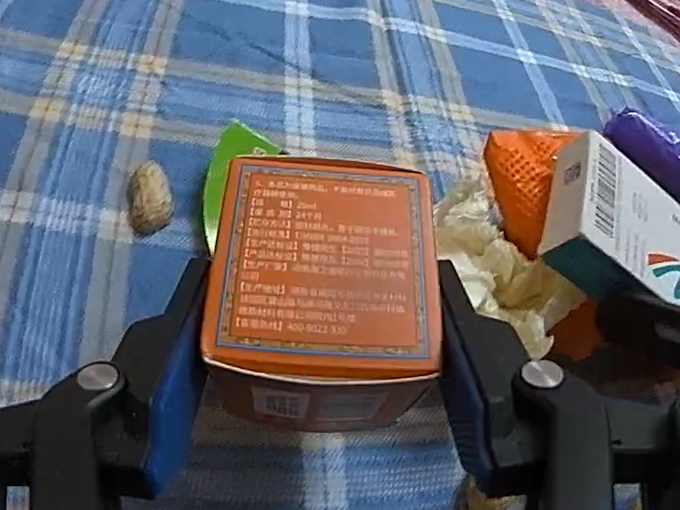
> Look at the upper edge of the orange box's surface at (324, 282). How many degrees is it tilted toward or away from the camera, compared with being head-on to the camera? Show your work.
Normal (right, down, forward): [0.12, -0.46, -0.88]
Result: away by 25 deg
